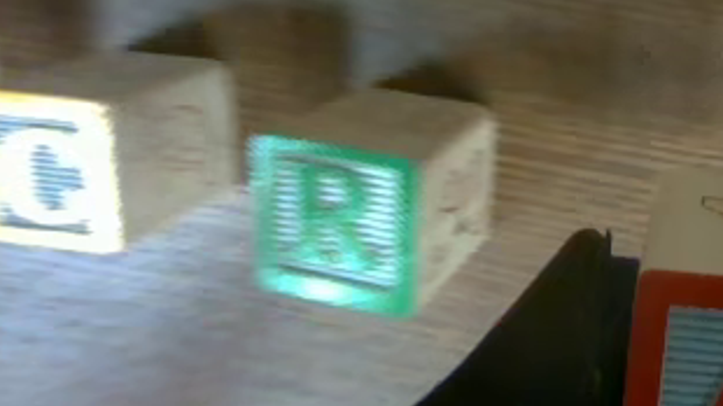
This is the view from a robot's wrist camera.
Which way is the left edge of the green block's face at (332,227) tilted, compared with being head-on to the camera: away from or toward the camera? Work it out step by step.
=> Normal (right, down, forward): [-0.52, 0.38, -0.76]
Result: Away from the camera.
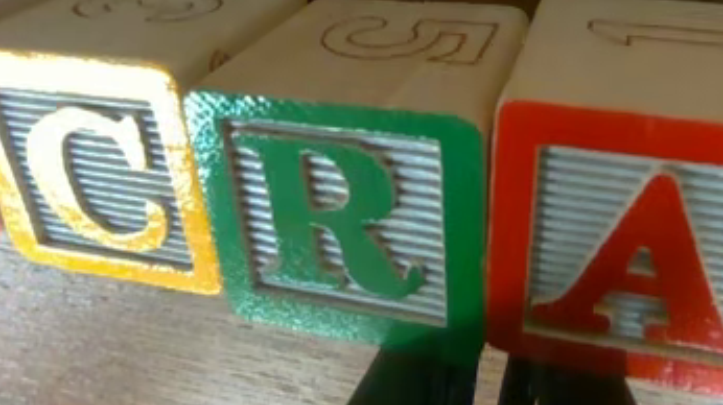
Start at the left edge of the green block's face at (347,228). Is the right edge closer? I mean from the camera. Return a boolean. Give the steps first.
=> Normal (right, down, forward): [-0.35, 0.54, -0.76]
Result: True
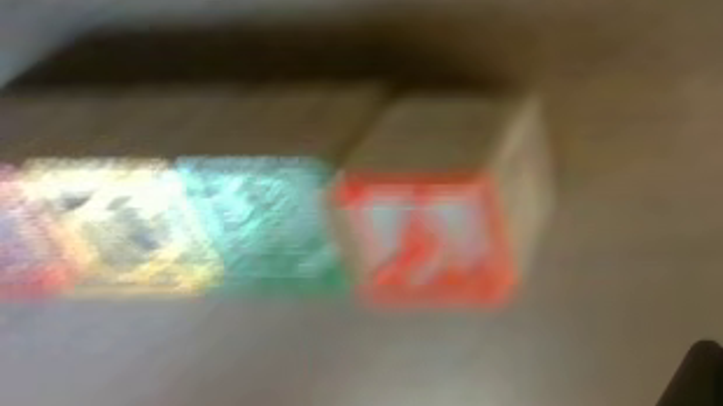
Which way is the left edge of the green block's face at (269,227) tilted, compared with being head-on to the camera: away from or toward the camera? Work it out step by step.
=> Normal (right, down, forward): [-0.41, 0.62, -0.67]
Result: Away from the camera.
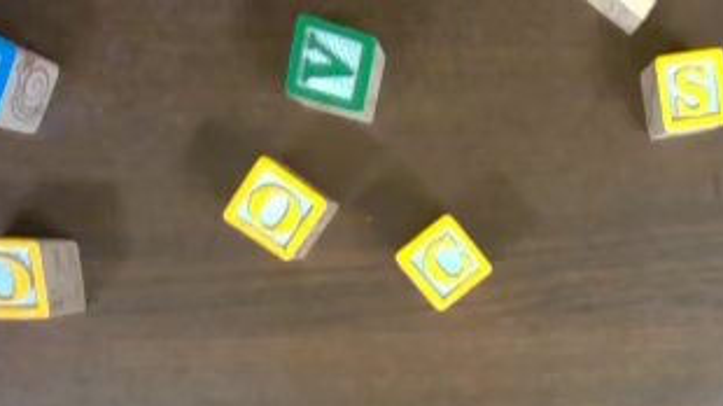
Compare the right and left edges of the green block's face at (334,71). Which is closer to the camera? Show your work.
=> Normal (right, down, forward): [-0.12, -0.02, -0.99]
Result: The right edge.
